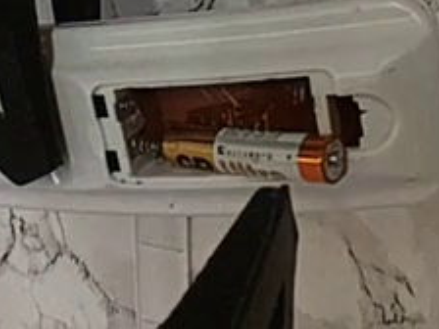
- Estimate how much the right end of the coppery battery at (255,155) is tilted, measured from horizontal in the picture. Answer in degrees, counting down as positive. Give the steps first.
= Ends: right (348,162); left (163,144)
Result: 6
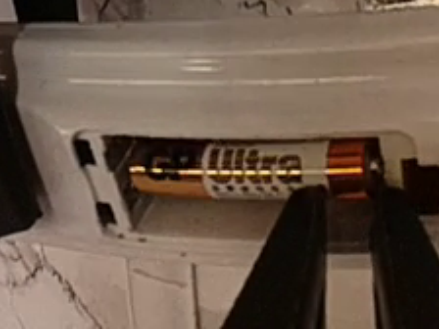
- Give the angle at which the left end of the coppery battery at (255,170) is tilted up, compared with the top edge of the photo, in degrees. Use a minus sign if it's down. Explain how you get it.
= Ends: left (128,170); right (382,163)
Result: -2
